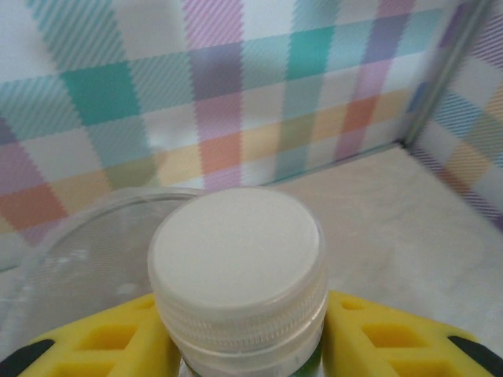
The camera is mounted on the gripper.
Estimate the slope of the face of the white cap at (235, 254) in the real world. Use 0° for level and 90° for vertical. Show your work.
Normal (right, down, forward): x=-0.08, y=-0.79, z=-0.61
Up: x=0.04, y=-0.66, z=-0.75
Result: 12 deg

